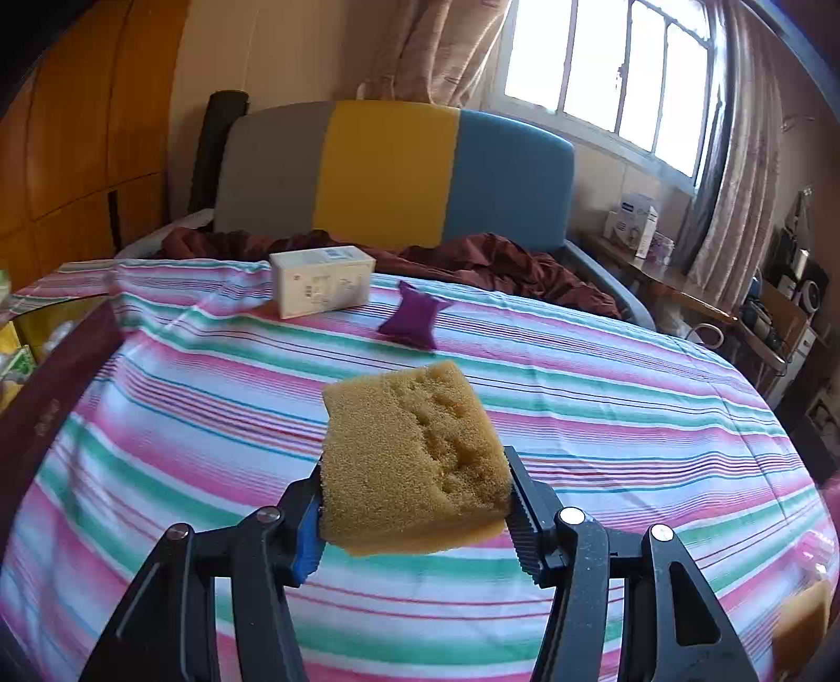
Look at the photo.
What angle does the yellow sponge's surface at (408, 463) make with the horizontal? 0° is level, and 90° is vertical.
10°
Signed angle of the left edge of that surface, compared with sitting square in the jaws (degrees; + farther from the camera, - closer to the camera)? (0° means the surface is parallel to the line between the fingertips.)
-1
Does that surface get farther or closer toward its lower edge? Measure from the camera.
closer
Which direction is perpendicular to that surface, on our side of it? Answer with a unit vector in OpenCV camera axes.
[0.03, -0.79, -0.61]
